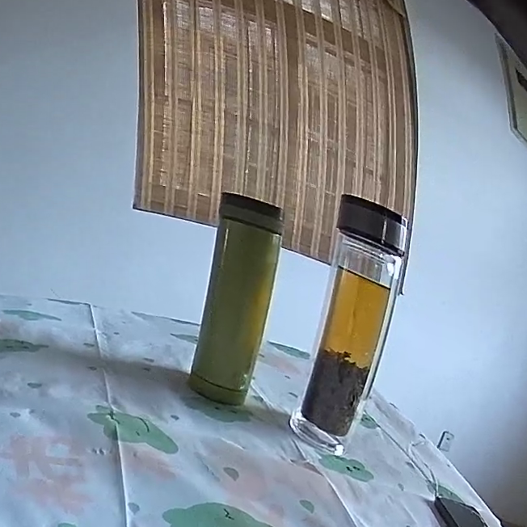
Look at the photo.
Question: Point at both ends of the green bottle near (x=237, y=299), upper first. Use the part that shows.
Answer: (x=252, y=198) and (x=215, y=400)

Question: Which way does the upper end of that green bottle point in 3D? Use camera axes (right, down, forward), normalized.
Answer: [0.24, -0.97, -0.03]

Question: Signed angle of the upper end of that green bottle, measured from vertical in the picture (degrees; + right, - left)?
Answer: 11

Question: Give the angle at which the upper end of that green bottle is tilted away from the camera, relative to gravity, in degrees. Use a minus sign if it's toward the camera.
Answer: 2

